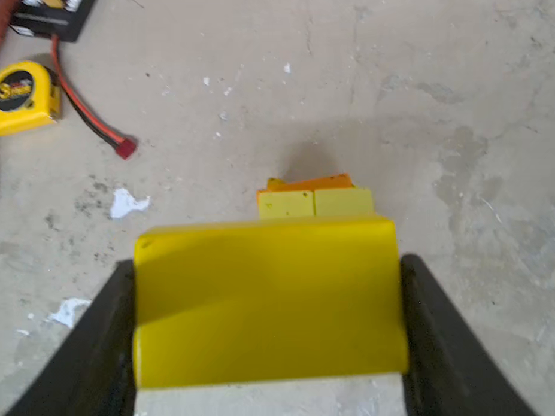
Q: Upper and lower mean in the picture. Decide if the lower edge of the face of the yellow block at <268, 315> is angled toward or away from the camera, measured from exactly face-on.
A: away
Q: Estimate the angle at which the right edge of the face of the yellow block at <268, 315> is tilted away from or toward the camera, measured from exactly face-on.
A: 3° toward
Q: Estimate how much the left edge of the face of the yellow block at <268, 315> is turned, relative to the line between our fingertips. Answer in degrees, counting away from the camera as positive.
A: 4
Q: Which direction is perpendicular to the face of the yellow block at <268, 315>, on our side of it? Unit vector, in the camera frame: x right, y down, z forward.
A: [-0.02, 0.09, -1.00]
